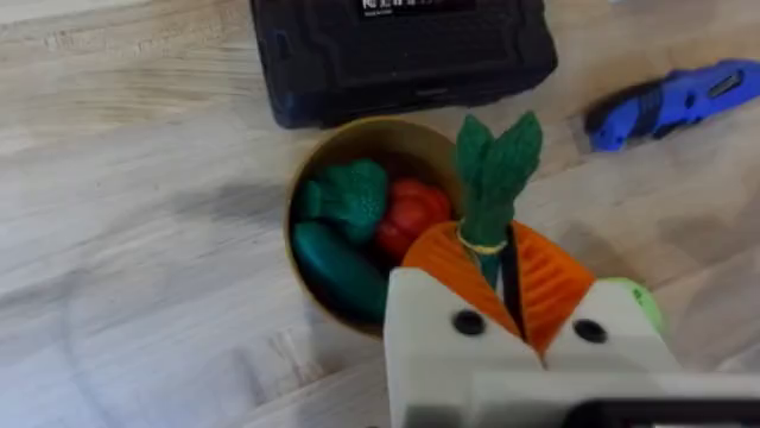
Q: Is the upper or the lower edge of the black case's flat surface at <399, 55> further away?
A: The upper edge.
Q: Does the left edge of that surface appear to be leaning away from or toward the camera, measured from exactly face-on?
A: Toward the camera.
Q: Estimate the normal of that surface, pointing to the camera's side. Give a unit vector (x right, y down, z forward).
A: (0.24, -0.12, -0.96)
